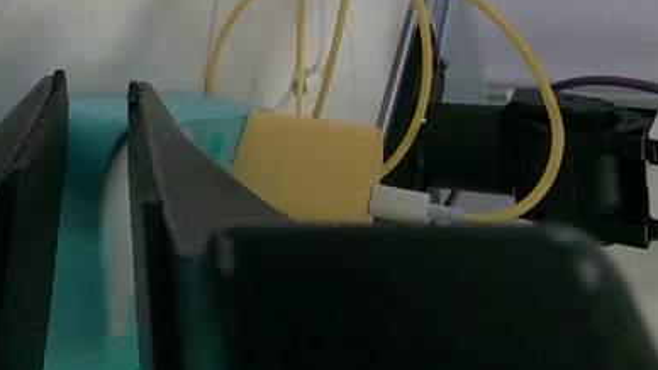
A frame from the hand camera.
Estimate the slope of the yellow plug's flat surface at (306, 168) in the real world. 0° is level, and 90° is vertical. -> 76 degrees
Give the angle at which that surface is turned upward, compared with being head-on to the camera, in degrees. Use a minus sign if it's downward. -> 21
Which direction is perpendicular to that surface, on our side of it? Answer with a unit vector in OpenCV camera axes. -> (-0.06, -0.34, -0.94)
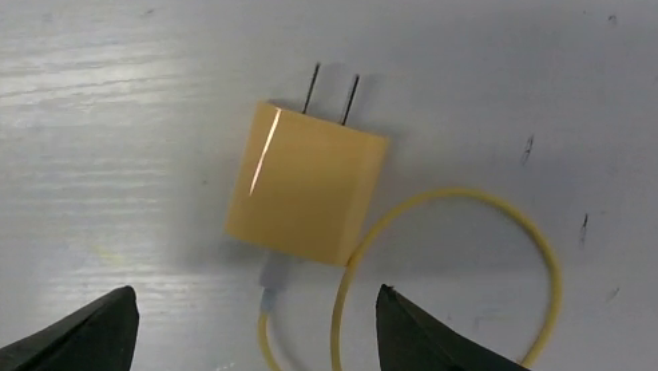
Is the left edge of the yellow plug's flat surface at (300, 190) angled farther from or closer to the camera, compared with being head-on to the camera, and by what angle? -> 5 degrees closer
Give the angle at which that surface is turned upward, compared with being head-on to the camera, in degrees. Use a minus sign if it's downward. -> -14
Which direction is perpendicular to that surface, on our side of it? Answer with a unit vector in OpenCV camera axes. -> (0.13, 0.23, -0.96)
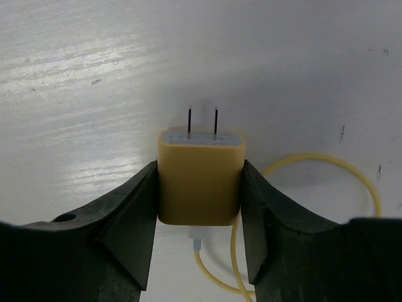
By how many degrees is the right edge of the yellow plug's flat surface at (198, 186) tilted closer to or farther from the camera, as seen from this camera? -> 1 degree closer
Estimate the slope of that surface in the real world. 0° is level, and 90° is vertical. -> 5 degrees
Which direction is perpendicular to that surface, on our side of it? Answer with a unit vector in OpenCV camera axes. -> (0.00, 0.27, -0.96)
